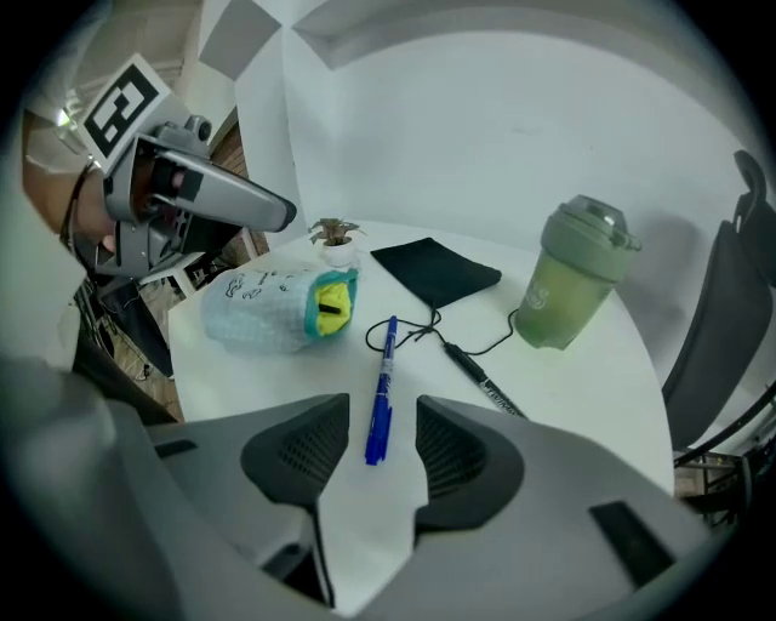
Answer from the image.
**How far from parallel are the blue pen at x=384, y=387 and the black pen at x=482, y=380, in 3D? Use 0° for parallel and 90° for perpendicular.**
36 degrees

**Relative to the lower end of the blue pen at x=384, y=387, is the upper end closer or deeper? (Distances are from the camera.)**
deeper

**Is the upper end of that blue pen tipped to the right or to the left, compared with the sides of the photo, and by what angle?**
right by 7 degrees

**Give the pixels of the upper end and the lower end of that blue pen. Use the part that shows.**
x=393, y=316 and x=374, y=465

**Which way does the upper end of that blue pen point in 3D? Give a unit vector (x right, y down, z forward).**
x=0.10, y=-0.66, z=0.75

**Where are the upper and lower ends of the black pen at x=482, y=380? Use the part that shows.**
x=444, y=342 and x=522, y=421

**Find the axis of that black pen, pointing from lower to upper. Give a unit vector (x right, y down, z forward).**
x=-0.51, y=-0.58, z=0.63

